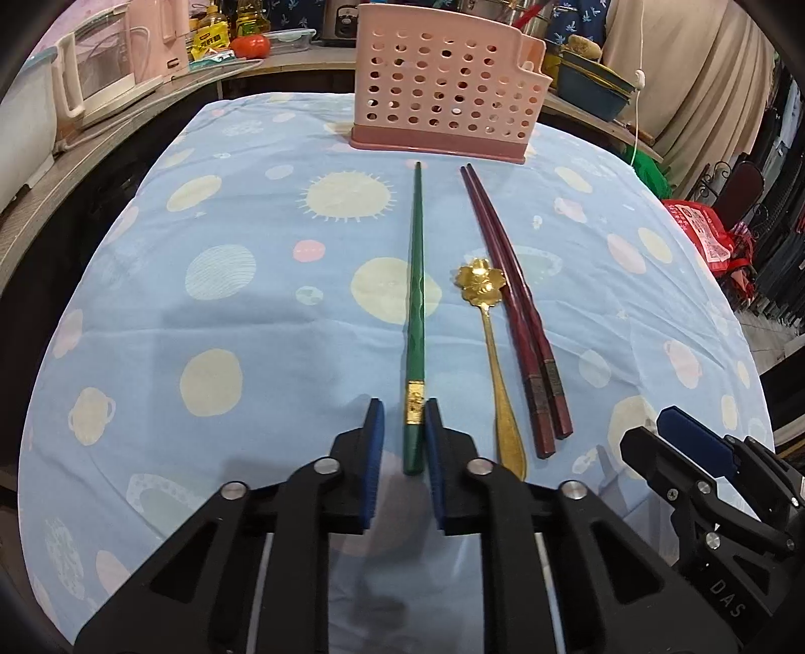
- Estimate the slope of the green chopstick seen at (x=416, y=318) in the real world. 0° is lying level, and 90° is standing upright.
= 1 deg
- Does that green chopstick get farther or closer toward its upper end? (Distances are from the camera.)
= farther
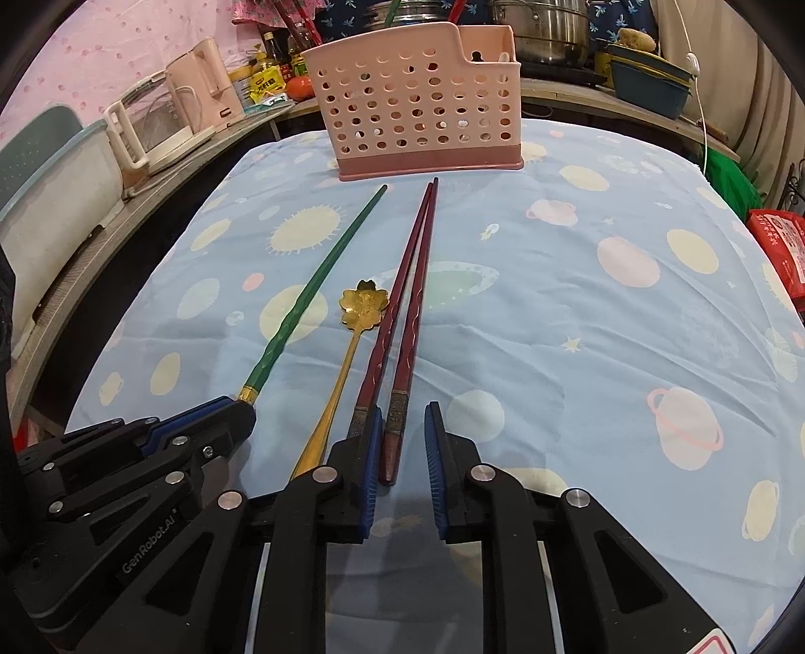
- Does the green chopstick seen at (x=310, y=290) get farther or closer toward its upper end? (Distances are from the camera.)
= farther
